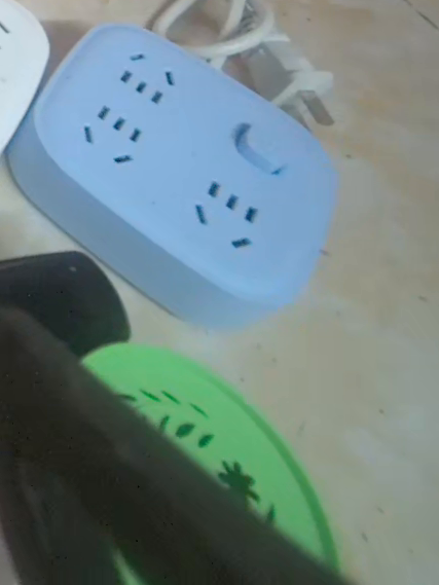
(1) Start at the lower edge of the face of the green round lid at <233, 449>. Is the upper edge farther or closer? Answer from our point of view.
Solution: farther
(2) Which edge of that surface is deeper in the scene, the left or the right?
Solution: the right edge
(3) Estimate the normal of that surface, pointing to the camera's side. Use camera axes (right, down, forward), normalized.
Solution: x=0.54, y=-0.36, z=-0.76
